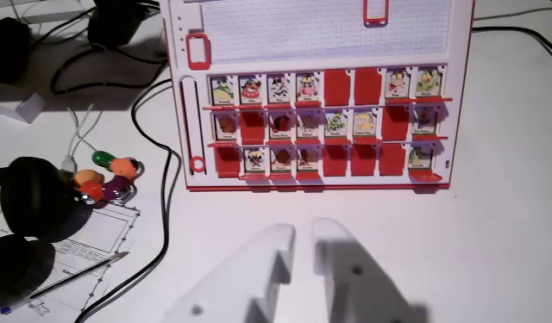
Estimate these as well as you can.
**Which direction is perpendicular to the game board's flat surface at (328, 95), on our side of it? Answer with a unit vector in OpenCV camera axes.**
(-0.09, 0.20, -0.98)

